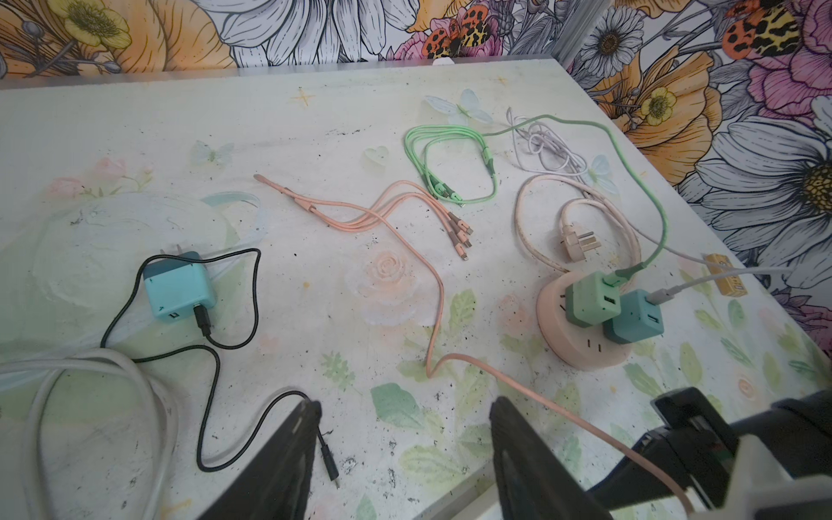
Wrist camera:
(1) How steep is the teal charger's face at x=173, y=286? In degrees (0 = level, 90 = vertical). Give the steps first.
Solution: Normal (right, down, forward): [0.30, -0.38, -0.87]
Up: [0.26, -0.45, -0.85]
Result: 5 degrees
